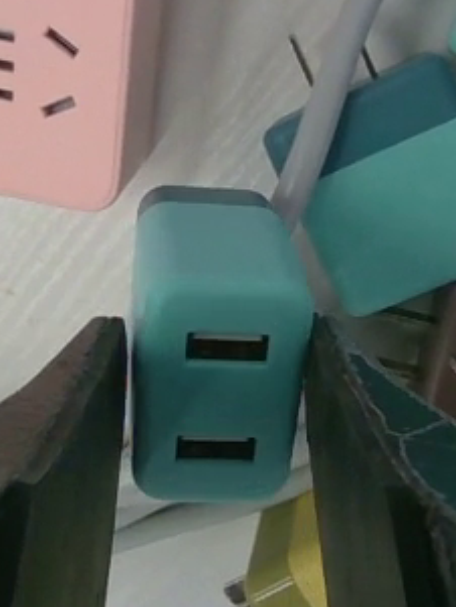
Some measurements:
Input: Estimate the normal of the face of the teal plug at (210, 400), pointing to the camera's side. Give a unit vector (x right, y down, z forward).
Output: x=0.04, y=0.43, z=-0.90
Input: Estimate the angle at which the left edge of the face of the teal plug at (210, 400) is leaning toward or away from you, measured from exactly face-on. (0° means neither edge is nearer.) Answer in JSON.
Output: {"direction": "toward", "degrees": 1}
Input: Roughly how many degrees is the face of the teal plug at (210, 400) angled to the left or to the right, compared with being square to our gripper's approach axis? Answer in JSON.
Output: {"direction": "right", "degrees": 2}
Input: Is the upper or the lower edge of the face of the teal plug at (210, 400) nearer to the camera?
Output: the upper edge
